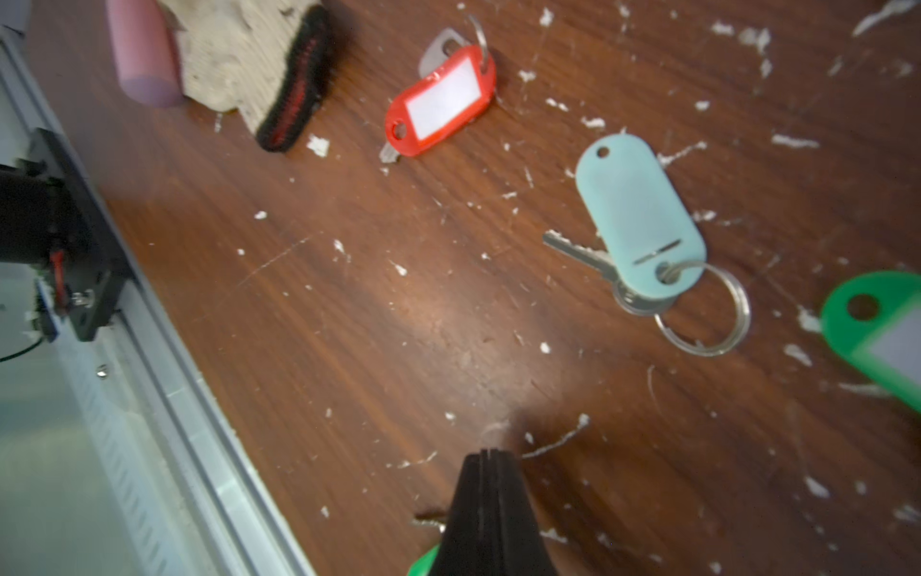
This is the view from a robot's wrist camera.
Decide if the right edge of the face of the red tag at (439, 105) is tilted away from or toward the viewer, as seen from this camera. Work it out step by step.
Normal (right, down, forward): (-0.40, 0.09, -0.91)
Result: Toward.

